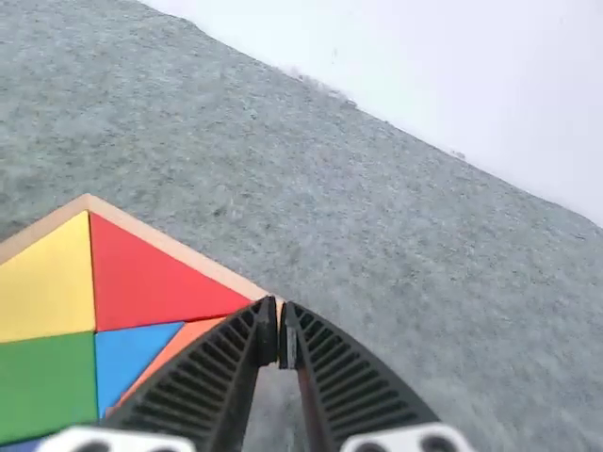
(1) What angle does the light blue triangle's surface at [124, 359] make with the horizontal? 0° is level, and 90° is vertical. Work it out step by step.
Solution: Normal (right, down, forward): (0.36, -0.62, -0.70)
Up: (0.29, -0.66, -0.69)
Result: 5°
